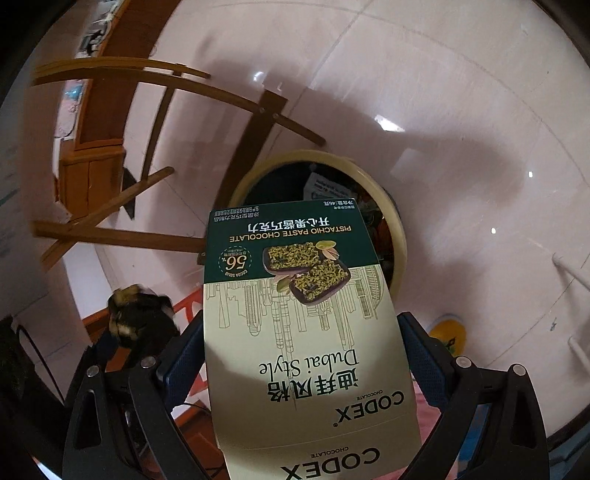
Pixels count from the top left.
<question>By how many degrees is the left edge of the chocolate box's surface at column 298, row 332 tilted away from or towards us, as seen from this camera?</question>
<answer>towards us by 2 degrees</answer>
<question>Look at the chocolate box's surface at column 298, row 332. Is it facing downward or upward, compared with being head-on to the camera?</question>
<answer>upward</answer>
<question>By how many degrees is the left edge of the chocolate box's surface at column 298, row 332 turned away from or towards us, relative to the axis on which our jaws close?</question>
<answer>towards us by 3 degrees</answer>
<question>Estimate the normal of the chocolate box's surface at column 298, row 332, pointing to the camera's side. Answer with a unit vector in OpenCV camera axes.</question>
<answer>[0.03, -0.57, -0.82]</answer>
